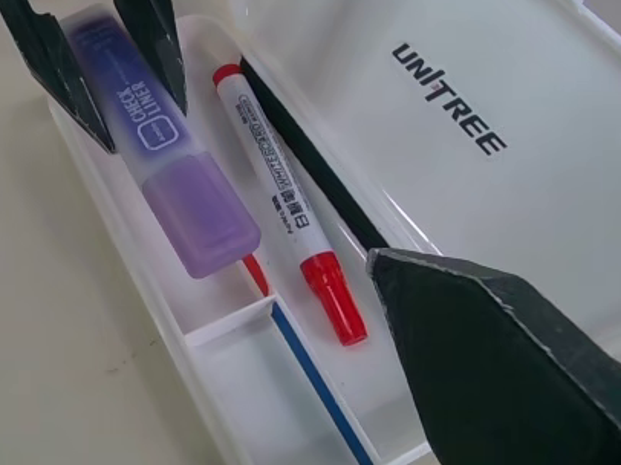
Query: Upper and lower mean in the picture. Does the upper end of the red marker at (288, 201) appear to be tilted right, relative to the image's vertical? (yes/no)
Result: No.
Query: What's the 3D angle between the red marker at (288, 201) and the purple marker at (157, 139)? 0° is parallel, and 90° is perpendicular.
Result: 11 deg.
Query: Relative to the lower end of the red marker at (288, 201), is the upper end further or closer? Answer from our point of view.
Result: Further.
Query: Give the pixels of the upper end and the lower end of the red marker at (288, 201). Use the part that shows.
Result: (224, 66) and (355, 343)
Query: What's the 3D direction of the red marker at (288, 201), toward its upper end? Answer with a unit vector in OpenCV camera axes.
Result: x=-0.39, y=-0.85, z=0.34
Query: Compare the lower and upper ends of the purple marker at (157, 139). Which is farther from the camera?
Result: The upper end.
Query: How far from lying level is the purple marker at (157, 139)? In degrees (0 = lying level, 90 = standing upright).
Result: 4 deg.
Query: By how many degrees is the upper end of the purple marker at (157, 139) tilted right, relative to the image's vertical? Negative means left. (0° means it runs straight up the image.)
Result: -31
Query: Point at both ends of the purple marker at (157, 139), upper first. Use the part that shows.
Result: (79, 11) and (232, 264)
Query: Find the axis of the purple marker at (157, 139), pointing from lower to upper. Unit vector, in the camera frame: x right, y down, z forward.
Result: x=-0.53, y=-0.82, z=0.21
